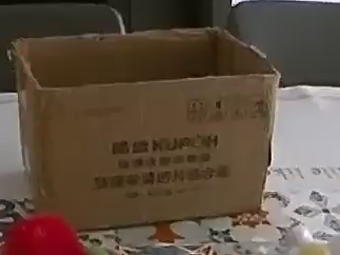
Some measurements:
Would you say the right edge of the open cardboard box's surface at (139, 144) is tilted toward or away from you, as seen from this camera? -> Away
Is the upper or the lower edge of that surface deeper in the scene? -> Lower
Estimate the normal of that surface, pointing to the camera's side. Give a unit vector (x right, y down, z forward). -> (0.30, 0.44, -0.85)
